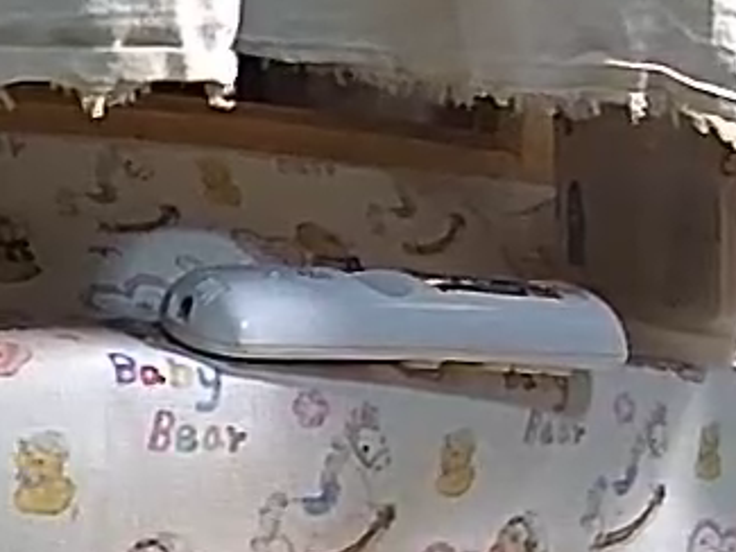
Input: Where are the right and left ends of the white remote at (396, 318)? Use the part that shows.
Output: (626, 329) and (163, 313)
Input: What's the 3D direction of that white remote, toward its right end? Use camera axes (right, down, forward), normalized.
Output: (0.84, 0.02, 0.53)
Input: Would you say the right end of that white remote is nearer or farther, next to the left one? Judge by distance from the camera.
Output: Farther.
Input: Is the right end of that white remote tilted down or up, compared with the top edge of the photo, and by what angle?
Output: 2 degrees down.
